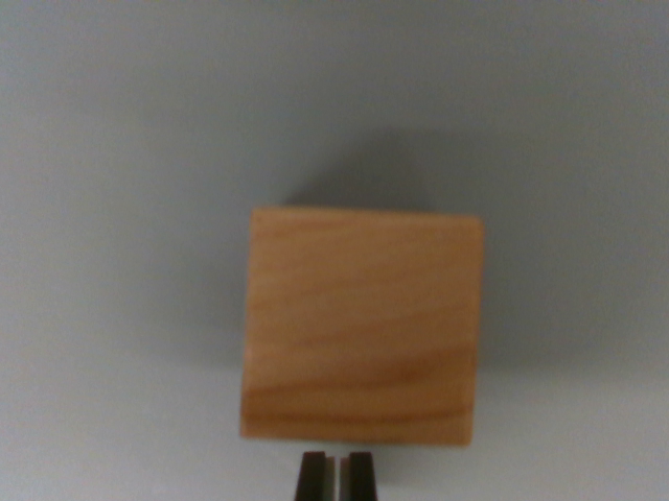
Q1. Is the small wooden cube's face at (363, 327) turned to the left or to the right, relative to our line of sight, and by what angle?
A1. 3° to the right

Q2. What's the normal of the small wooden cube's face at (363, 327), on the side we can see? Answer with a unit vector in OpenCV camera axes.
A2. [0.01, 0.06, -1.00]

